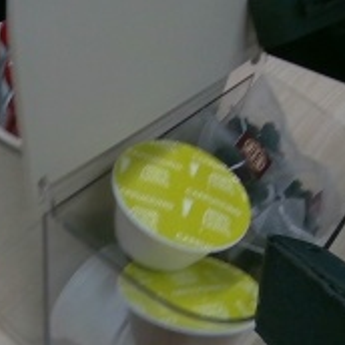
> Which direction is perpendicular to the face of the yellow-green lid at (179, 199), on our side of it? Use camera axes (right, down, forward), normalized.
x=0.34, y=-0.68, z=-0.65
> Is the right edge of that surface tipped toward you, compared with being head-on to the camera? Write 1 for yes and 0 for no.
0
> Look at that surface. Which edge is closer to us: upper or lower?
the lower edge
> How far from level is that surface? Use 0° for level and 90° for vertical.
10°
